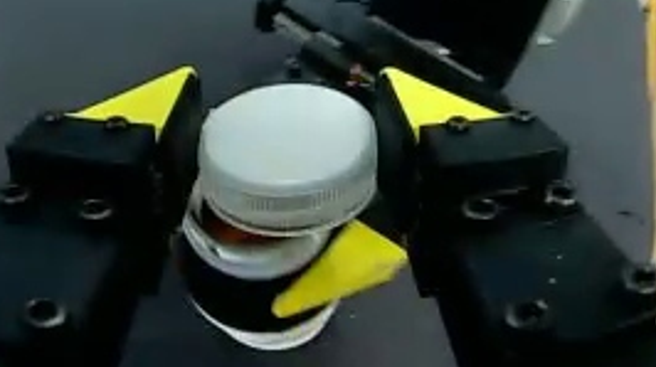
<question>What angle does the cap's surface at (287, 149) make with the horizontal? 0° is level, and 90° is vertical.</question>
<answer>9 degrees</answer>
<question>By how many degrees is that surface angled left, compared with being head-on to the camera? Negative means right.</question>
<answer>-3</answer>
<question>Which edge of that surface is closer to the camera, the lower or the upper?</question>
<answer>lower</answer>
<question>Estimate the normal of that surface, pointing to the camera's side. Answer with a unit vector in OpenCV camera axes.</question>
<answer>x=0.09, y=-0.55, z=-0.83</answer>
